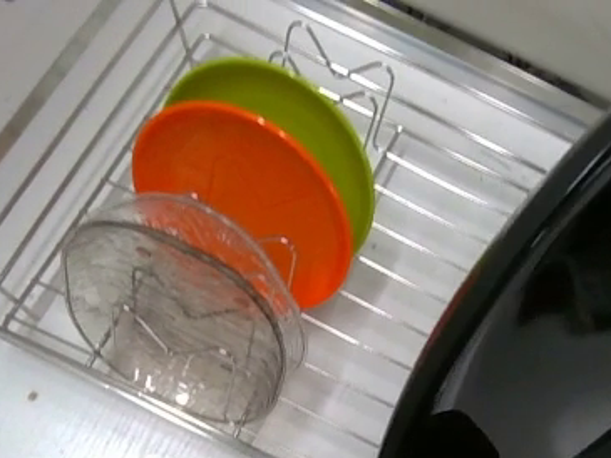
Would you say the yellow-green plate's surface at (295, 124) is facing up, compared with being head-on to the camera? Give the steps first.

Normal (right, down, forward): (-0.36, 0.50, -0.79)
Result: no

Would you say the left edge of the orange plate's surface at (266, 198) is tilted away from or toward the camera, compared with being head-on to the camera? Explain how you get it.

Normal (right, down, forward): (-0.43, 0.54, -0.73)
Result: away

